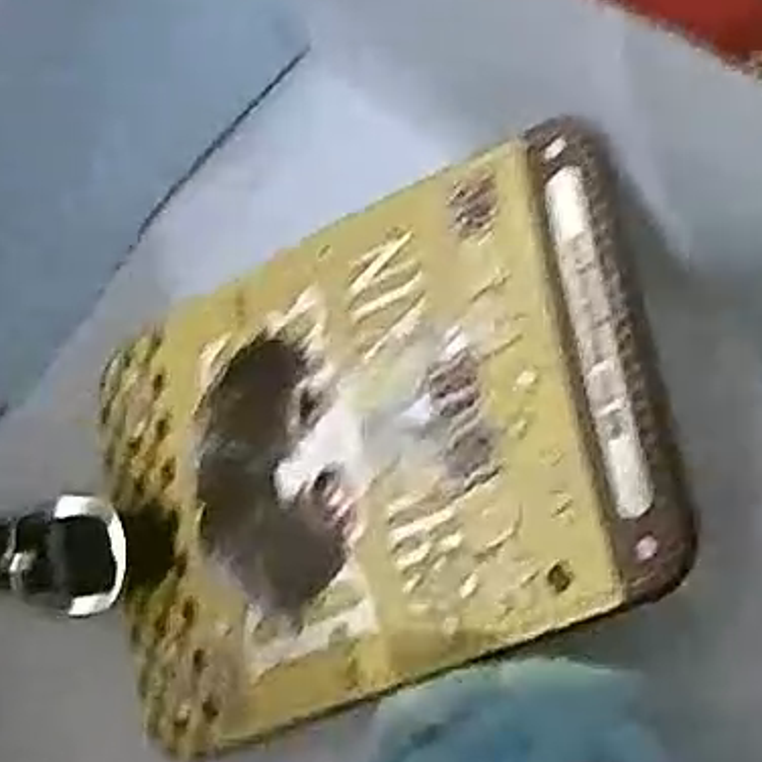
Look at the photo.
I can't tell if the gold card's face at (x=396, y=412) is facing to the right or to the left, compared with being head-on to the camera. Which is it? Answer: to the left
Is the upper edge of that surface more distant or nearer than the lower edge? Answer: more distant
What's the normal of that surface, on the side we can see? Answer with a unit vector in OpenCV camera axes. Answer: (-0.55, -0.24, -0.80)
